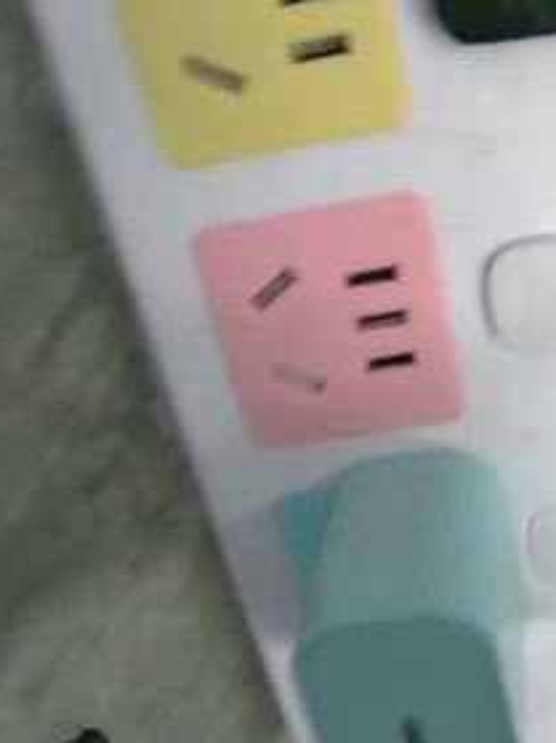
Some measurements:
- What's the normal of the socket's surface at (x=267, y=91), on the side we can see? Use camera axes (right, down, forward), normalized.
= (-0.21, 0.38, -0.90)
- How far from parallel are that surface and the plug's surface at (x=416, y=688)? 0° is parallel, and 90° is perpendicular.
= 3 degrees
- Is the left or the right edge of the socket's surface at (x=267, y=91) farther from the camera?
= the left edge
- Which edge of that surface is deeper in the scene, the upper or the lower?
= the lower edge
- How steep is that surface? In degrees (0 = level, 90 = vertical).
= 53 degrees
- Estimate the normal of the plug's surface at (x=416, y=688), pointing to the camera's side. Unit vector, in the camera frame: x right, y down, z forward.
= (-0.21, 0.34, -0.92)
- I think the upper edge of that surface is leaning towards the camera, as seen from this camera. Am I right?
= yes
